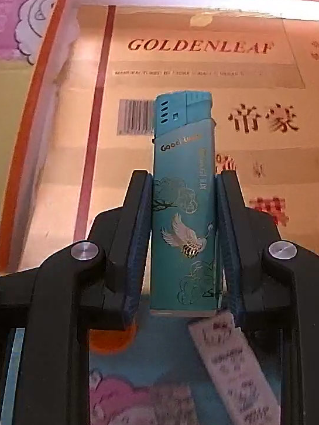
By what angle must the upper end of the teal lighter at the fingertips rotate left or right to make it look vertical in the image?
Turn it 1° left
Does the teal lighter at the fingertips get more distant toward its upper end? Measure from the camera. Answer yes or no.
Yes
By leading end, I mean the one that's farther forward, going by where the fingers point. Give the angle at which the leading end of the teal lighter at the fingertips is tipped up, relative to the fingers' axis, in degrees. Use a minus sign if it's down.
43
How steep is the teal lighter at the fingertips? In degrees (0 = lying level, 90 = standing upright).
7°
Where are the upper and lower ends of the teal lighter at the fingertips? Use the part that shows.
(184, 91) and (182, 316)
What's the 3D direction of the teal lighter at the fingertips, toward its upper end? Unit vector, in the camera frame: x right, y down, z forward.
(0.04, -0.98, 0.20)
